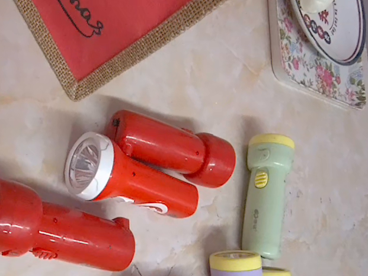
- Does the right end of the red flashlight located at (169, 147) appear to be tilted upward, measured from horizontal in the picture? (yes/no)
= No.
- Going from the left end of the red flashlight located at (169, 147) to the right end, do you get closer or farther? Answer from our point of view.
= Farther.
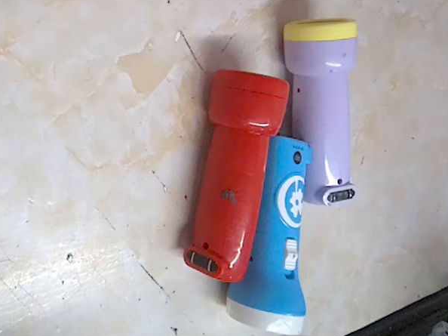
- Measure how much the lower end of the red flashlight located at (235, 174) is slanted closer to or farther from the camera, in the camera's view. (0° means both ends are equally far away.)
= Farther by 6 degrees.
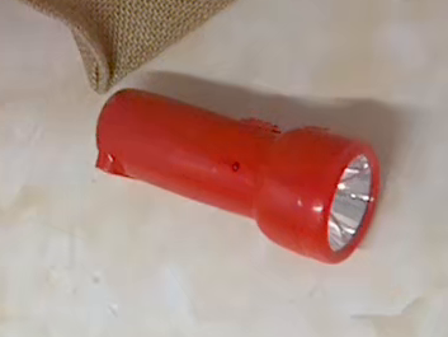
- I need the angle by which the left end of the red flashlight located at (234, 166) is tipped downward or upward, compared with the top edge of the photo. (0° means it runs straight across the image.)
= Up by 20 degrees.
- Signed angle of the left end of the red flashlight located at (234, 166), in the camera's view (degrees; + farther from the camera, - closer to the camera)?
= 34
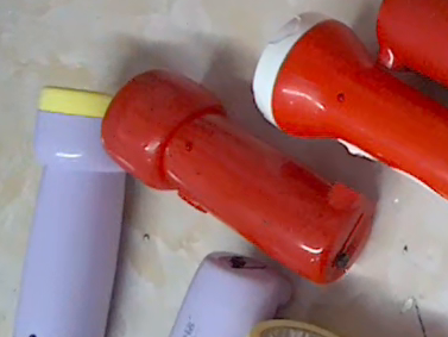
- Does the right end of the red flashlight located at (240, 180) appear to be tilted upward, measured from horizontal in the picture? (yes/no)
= No.
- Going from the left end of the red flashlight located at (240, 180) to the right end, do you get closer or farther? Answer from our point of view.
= Closer.
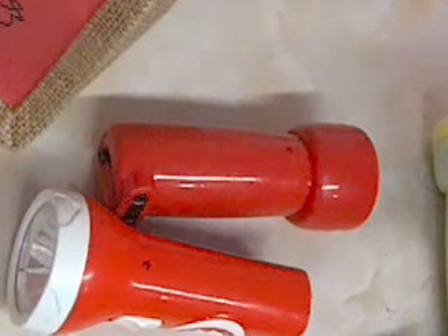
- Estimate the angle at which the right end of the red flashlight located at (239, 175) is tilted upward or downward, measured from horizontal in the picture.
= Down by 2 degrees.
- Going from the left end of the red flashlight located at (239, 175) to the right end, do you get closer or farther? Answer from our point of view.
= Farther.
